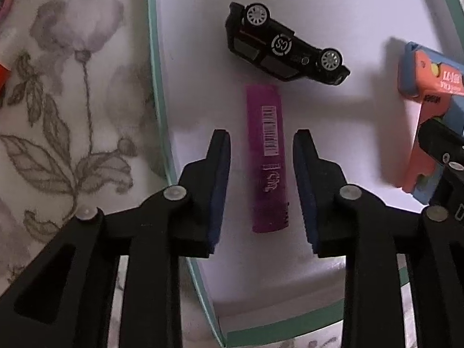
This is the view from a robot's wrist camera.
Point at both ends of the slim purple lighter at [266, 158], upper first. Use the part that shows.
[262, 84] and [270, 232]

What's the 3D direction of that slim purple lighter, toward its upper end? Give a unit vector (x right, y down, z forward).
(-0.05, -0.99, -0.11)

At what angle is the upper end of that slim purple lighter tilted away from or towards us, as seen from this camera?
4° towards us

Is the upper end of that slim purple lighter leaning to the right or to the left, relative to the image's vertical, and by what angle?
3° to the left

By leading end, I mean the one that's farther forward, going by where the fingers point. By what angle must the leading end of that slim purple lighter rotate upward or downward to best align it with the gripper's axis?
turn it 60° downward

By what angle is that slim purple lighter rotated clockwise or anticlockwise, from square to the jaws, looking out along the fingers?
4° anticlockwise

